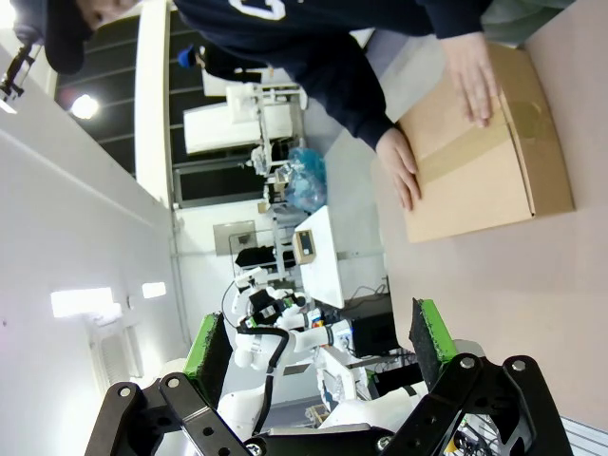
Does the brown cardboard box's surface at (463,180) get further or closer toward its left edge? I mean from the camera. further
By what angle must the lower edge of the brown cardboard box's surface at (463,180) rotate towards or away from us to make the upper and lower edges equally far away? turn it towards us by 8 degrees
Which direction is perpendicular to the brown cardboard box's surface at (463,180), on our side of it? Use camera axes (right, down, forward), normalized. [-0.98, 0.13, -0.14]
